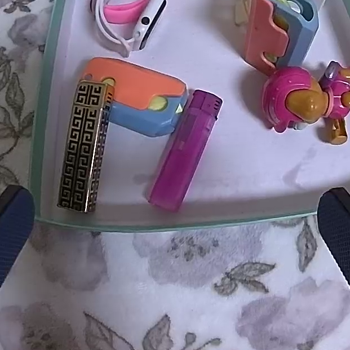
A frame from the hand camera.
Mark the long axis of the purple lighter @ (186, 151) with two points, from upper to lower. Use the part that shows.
(209, 93) and (161, 208)

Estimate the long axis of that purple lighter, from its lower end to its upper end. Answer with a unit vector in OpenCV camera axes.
[0.38, -0.91, 0.15]

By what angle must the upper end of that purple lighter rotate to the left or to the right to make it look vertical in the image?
turn it left by 23 degrees

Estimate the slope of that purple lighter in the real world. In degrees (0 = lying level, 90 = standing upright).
3 degrees

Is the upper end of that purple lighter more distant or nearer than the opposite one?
more distant

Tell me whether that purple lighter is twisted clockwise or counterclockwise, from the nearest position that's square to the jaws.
CW

